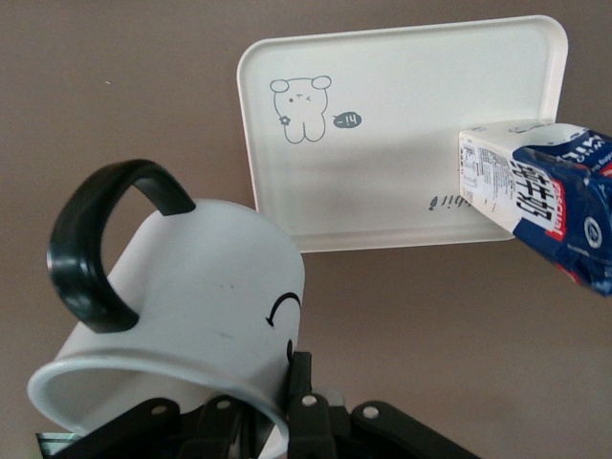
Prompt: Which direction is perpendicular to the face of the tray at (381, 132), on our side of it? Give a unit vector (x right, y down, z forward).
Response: (-0.03, 0.38, -0.92)

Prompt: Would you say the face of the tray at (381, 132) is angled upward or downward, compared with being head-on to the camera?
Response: Down.

